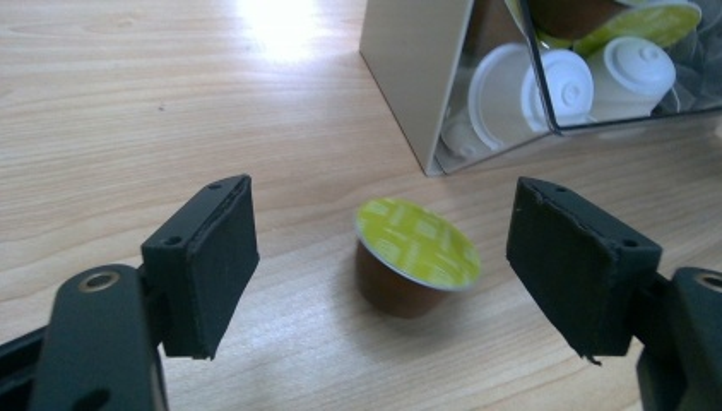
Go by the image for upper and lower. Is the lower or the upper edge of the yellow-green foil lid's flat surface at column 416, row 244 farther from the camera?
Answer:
upper
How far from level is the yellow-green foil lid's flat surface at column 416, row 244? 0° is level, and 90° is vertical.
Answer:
18°
